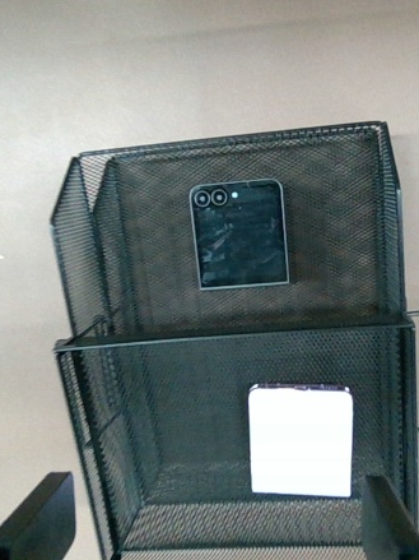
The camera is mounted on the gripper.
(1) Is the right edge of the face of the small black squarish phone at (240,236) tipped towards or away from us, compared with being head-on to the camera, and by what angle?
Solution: 7° towards
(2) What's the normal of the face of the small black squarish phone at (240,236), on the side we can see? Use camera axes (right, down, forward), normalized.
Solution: (-0.17, 0.18, -0.97)
